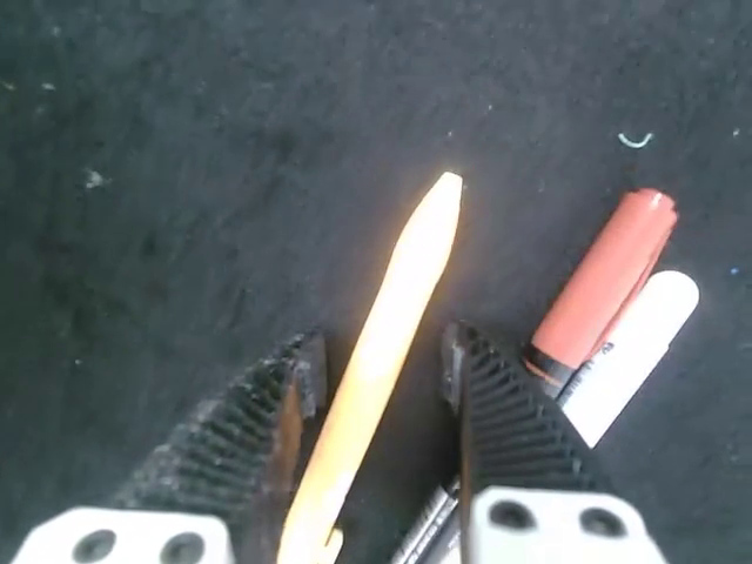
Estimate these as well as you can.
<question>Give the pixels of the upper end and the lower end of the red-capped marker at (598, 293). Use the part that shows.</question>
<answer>(666, 195) and (536, 385)</answer>
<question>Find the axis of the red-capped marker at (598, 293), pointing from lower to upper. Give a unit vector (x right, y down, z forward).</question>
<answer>x=0.51, y=-0.84, z=-0.15</answer>
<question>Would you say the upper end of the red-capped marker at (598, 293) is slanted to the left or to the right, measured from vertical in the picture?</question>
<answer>To the right</answer>
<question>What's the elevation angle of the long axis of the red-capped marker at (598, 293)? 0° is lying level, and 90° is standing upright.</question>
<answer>1°</answer>
